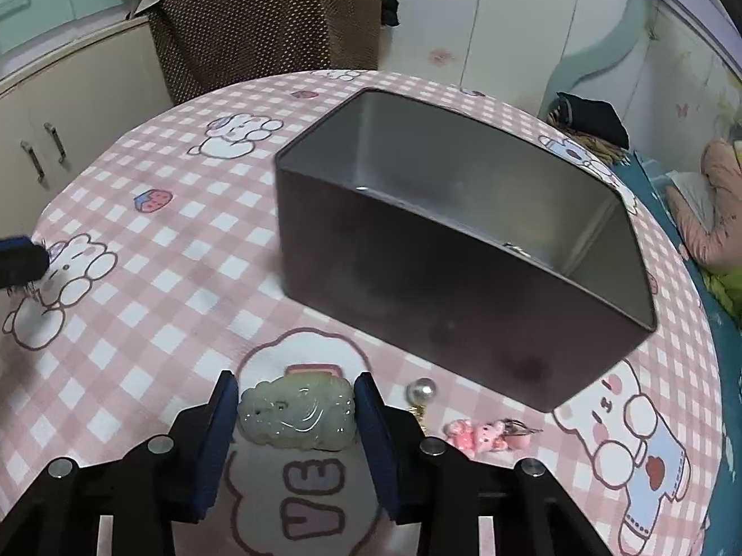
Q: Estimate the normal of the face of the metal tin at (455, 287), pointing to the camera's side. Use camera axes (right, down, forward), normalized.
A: [-0.37, 0.67, -0.65]
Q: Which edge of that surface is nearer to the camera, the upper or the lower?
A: Upper
